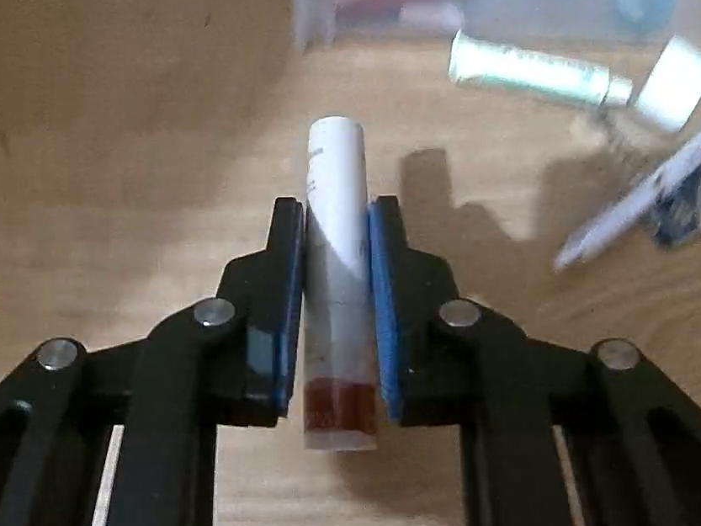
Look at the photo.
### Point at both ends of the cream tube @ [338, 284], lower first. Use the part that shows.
[346, 450] and [331, 116]

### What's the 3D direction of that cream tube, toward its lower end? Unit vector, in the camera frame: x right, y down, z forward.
x=0.05, y=0.92, z=-0.40

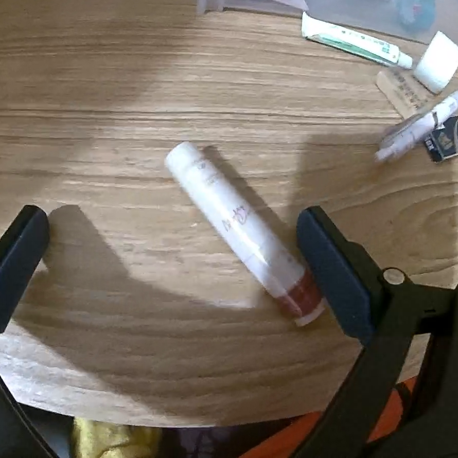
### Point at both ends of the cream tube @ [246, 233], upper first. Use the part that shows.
[174, 147] and [317, 316]

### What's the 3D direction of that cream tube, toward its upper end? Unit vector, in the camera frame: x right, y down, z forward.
x=-0.64, y=-0.77, z=0.04

